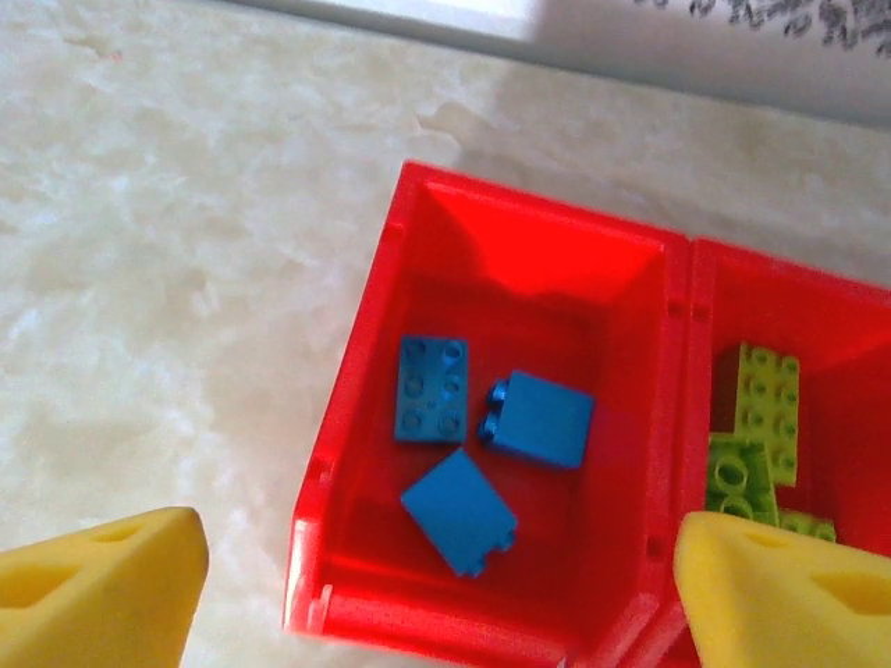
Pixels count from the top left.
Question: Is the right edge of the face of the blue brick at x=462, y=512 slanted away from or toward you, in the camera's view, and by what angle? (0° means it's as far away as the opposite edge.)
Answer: 8 degrees away from me.

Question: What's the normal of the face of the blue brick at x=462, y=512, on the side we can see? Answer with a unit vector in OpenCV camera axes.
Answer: [0.12, -0.33, -0.94]

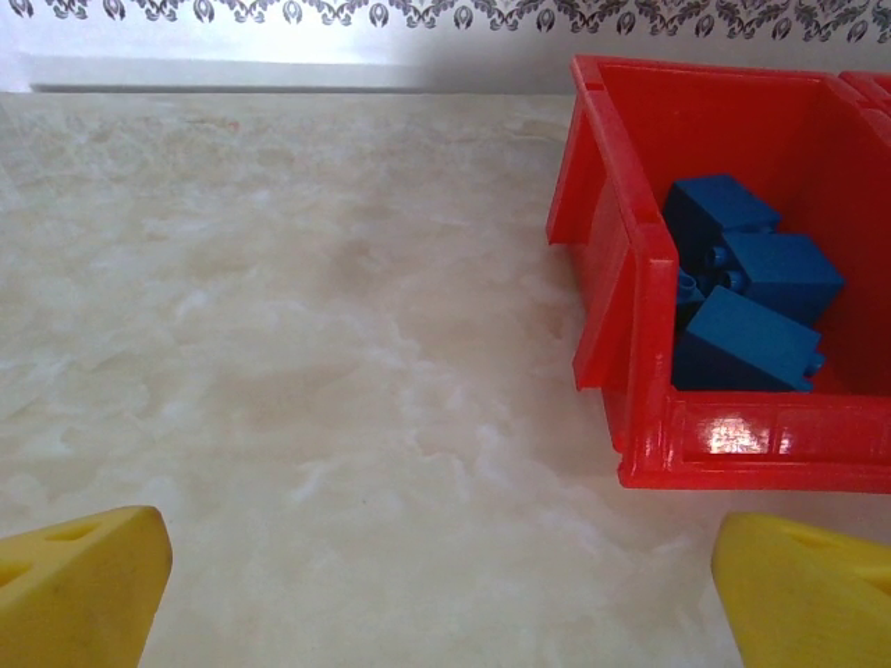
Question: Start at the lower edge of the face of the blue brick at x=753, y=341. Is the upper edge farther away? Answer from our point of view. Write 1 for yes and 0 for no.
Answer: 1

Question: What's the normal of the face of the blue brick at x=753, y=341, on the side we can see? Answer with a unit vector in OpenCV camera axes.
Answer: [0.05, -0.65, -0.76]

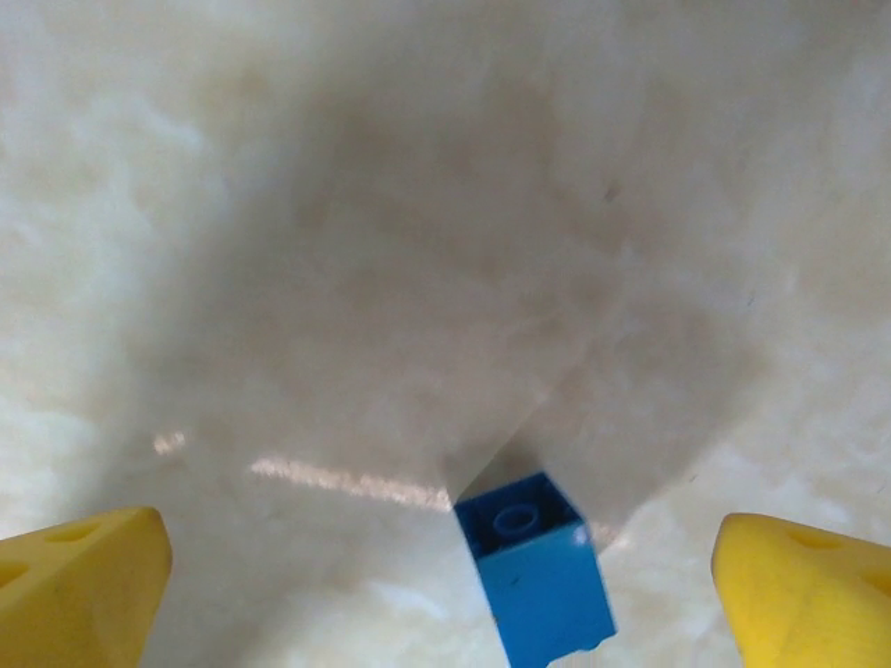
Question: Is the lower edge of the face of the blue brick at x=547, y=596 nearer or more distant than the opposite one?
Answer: More distant.

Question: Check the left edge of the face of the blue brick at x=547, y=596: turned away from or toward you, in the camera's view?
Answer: Toward me.

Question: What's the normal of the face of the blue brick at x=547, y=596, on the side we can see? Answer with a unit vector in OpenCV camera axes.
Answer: [0.16, 0.14, -0.98]

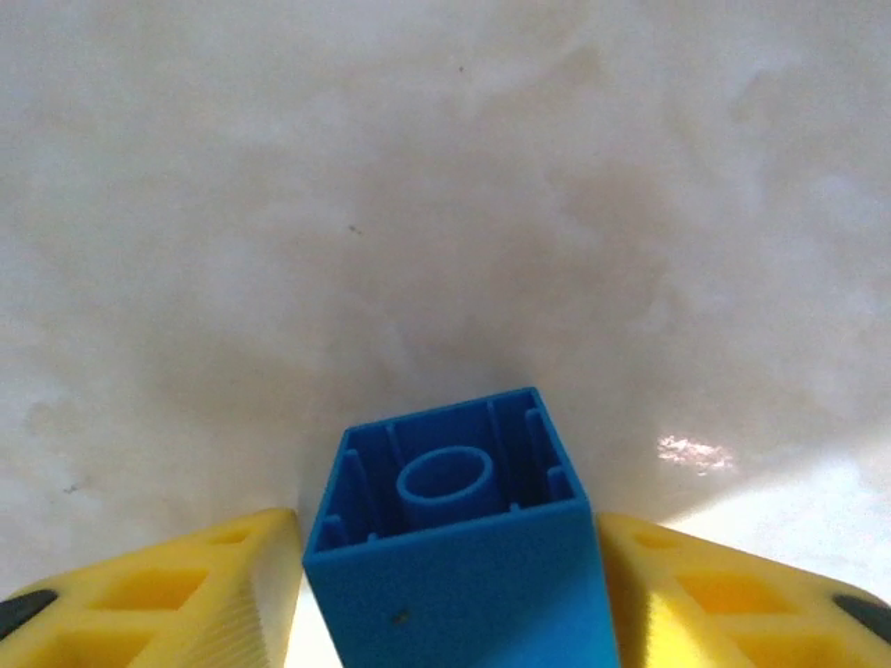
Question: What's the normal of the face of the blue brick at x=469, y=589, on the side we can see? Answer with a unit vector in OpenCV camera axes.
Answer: [0.02, 0.24, -0.97]

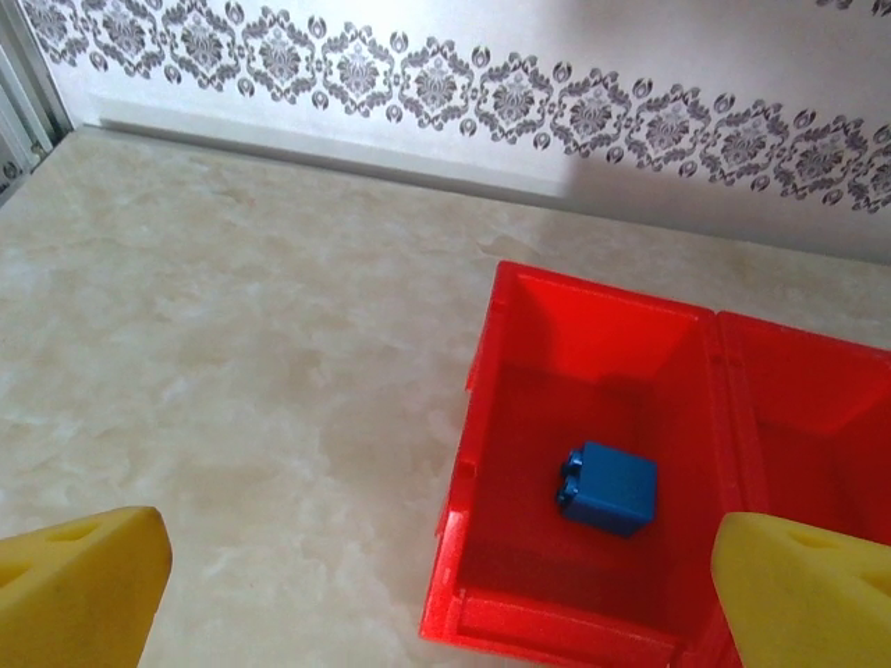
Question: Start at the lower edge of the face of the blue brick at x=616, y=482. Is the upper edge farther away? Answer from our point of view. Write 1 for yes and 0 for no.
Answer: 1

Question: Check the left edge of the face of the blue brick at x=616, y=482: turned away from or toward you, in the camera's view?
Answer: Toward me.

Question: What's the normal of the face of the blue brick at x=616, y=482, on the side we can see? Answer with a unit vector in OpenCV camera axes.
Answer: [0.10, -0.55, -0.83]

